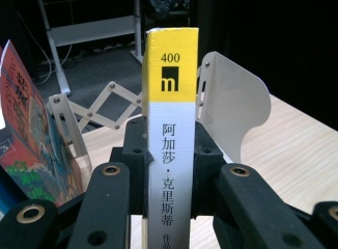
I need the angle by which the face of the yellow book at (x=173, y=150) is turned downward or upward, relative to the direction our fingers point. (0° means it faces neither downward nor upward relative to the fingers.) 9° up
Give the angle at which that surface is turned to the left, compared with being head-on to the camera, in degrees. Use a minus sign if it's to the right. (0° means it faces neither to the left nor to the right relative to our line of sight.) -8
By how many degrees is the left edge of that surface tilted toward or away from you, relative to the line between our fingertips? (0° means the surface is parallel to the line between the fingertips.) 0°
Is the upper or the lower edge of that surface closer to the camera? Upper
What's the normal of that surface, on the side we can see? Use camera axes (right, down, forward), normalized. x=0.12, y=0.17, z=-0.98
